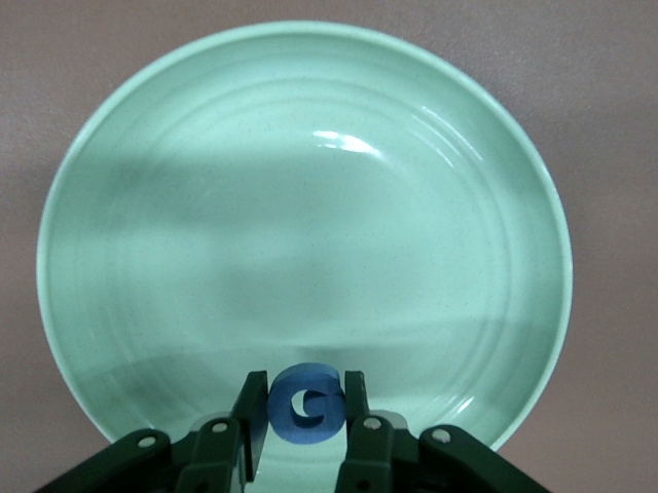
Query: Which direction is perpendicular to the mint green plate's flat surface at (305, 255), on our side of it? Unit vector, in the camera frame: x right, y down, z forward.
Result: [-0.02, 0.26, -0.97]
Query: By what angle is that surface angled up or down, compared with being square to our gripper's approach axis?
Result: 8 degrees down
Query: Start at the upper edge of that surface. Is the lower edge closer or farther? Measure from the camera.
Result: farther
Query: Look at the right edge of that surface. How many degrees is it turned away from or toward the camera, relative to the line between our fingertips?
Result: 2 degrees toward the camera
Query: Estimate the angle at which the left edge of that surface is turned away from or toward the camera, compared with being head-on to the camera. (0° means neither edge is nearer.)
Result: 5 degrees away from the camera
